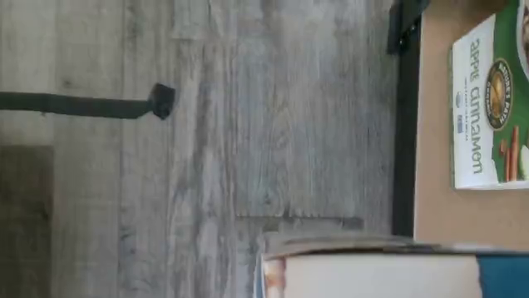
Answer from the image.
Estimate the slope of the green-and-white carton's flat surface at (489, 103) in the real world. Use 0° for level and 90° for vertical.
88 degrees
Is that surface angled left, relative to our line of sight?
yes
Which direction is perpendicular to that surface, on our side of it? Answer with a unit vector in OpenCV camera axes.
x=-1.00, y=0.01, z=-0.07
